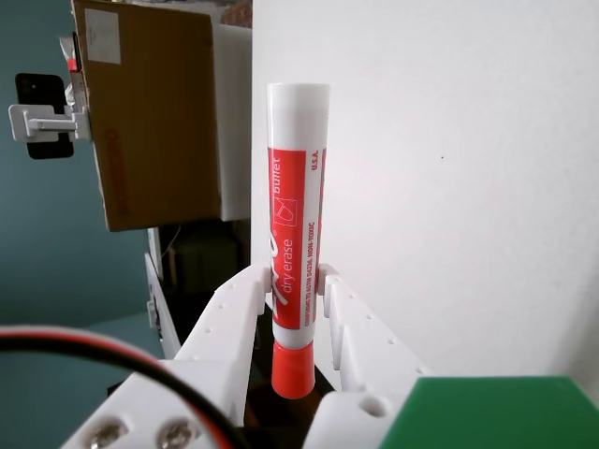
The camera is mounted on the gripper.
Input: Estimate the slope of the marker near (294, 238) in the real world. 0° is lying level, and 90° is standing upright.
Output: 4 degrees
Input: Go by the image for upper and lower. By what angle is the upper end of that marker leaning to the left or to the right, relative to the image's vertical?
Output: 1 degree right
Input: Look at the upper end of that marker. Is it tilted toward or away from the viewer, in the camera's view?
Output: toward
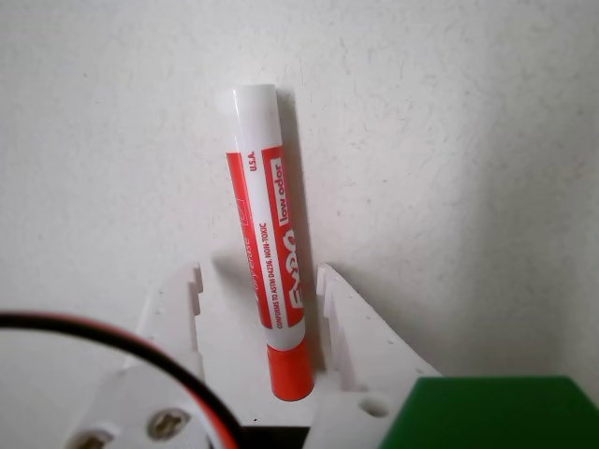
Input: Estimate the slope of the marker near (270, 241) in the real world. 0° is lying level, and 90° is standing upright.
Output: 1 degree
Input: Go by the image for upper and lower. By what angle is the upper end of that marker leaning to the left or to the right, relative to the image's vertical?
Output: 9 degrees left
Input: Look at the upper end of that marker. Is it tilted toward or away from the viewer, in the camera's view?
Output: toward
